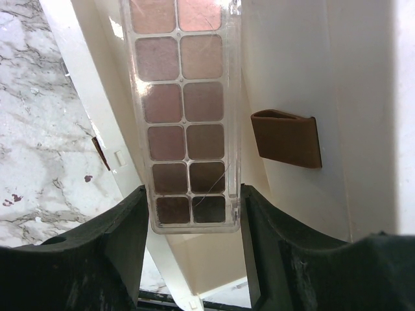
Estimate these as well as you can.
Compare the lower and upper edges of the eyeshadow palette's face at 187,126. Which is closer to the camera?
Upper.
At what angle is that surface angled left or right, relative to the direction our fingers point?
0 degrees.
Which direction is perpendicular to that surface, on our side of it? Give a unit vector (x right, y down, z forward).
(-0.01, 0.31, -0.95)
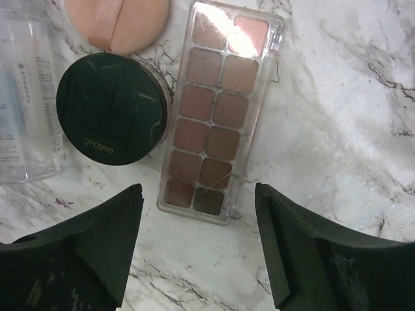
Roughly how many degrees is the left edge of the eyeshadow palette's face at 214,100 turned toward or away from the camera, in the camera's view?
5 degrees away.
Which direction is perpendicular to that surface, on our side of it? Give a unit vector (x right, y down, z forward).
(-0.11, 0.25, -0.96)
